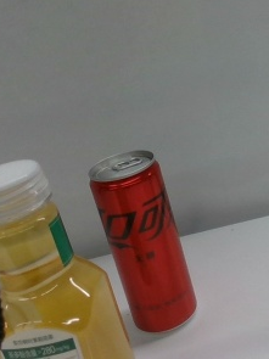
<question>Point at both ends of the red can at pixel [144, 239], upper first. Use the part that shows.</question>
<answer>[119, 154] and [171, 329]</answer>
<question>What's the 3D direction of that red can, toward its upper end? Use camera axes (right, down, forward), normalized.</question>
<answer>(-0.26, -0.89, -0.38)</answer>
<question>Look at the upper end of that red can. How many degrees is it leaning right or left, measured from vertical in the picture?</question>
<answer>17° left</answer>
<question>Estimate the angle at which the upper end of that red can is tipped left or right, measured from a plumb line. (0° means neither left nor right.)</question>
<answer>4° left</answer>
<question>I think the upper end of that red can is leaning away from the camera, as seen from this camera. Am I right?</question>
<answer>no</answer>
